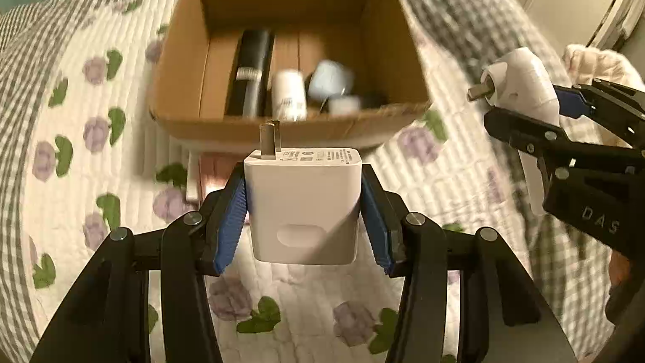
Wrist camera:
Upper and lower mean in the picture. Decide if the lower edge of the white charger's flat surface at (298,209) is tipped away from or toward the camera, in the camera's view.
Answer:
Away
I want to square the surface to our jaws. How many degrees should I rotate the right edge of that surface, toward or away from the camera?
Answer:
Turn it 3 degrees away from the camera
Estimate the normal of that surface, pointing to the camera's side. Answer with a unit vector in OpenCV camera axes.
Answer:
x=0.04, y=0.33, z=-0.94
